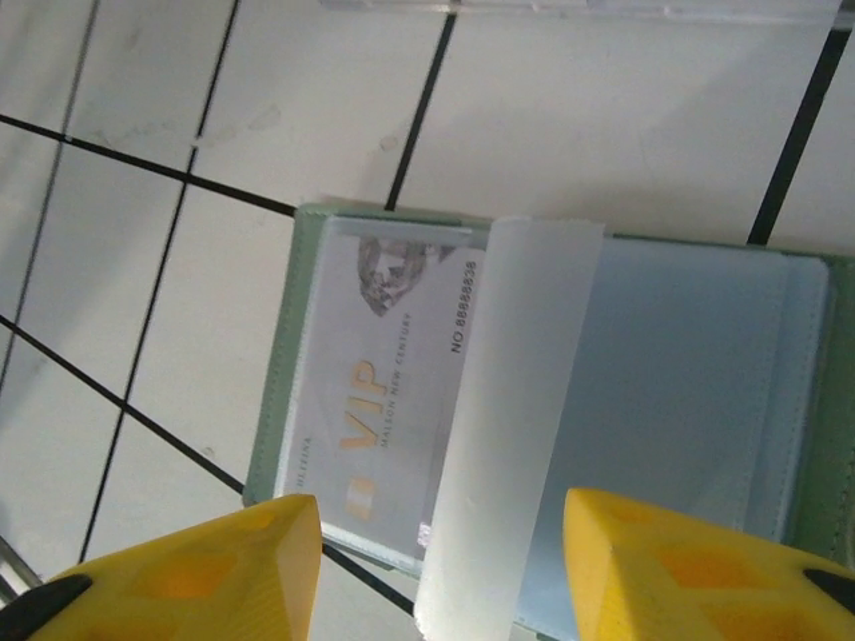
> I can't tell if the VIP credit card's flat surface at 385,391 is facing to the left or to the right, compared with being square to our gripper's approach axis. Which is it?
Left.
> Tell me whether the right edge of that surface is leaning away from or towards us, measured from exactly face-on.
Towards.
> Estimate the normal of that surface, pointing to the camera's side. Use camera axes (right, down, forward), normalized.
(-0.45, -0.06, -0.89)
